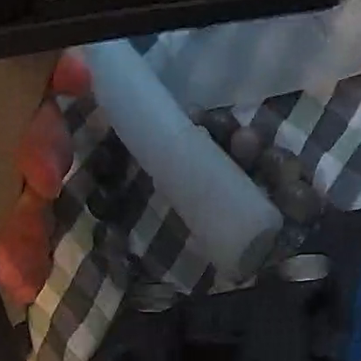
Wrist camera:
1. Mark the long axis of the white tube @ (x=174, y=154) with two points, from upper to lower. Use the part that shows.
(x=96, y=37) and (x=265, y=260)
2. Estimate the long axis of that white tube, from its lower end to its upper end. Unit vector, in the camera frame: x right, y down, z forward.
x=-0.54, y=-0.66, z=0.53
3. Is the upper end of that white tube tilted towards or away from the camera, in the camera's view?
Away from the camera
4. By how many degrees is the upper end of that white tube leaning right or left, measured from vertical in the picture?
Left by 37 degrees
